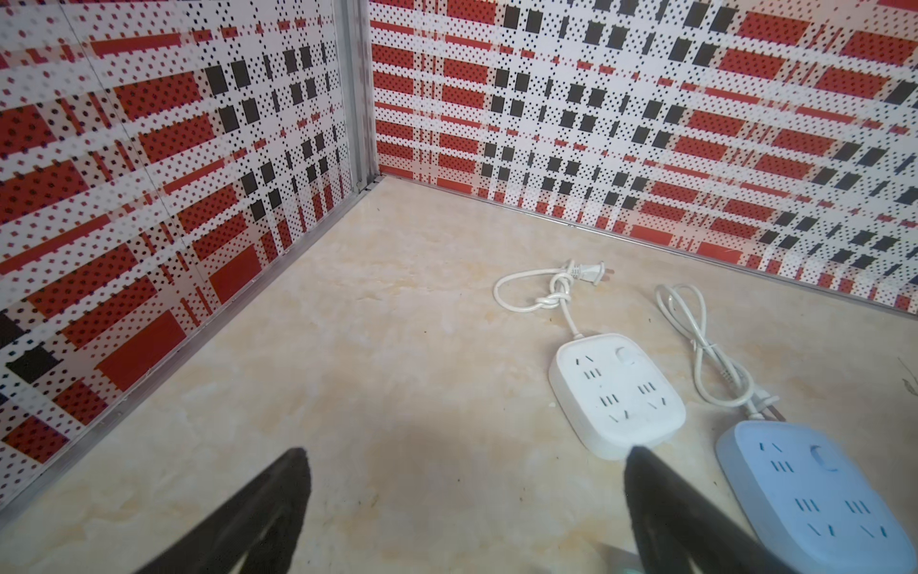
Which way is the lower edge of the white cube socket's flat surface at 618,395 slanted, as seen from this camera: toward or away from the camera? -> toward the camera
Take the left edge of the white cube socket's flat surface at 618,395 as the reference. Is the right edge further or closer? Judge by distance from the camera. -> further
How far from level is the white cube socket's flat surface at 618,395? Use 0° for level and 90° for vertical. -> 1 deg
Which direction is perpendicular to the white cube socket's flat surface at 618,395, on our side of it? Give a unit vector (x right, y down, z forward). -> [0.10, -0.72, -0.68]
